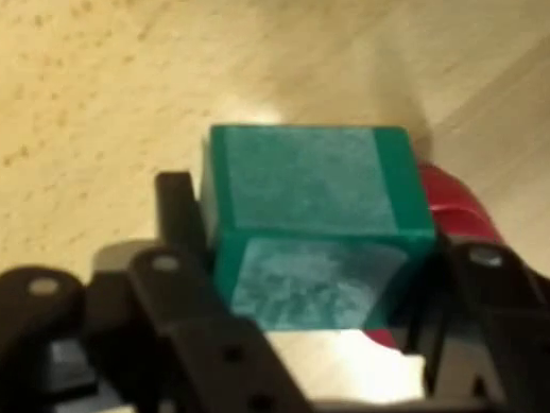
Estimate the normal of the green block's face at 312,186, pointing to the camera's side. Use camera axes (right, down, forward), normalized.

(0.11, -0.65, -0.75)

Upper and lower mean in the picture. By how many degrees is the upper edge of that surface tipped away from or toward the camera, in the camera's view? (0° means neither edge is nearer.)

43° away

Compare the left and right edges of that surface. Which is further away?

Right

